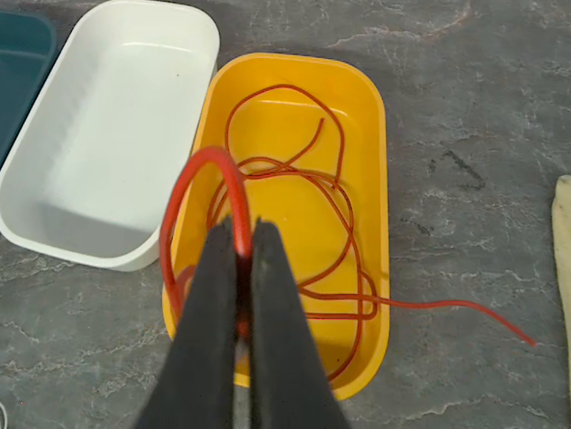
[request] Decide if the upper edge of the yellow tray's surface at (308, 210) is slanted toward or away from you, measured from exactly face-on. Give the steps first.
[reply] Normal (right, down, forward): (-0.03, -0.31, -0.95)
Result: away
